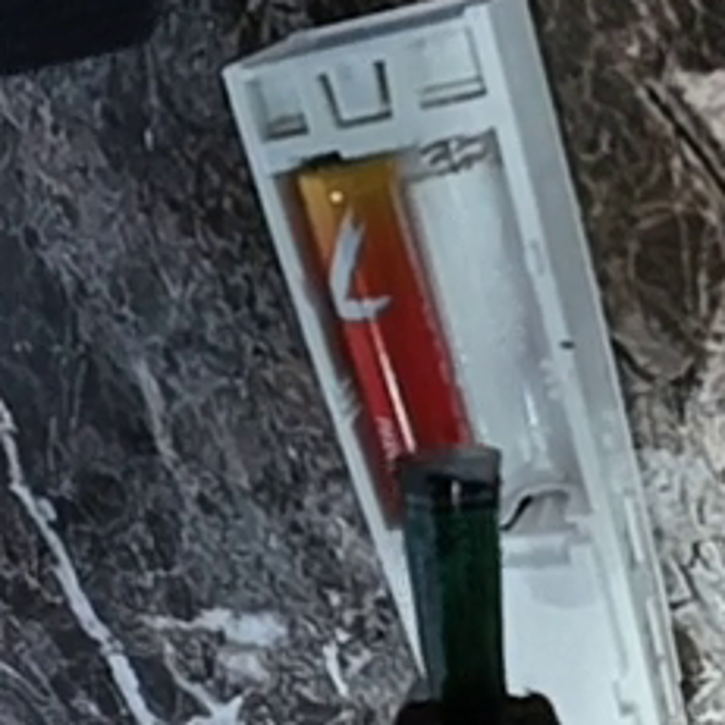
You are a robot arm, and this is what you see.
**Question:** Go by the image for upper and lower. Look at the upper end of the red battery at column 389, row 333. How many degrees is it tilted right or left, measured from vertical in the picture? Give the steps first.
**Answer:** Ends: upper column 340, row 160; lower column 440, row 506
Result: 16 deg left

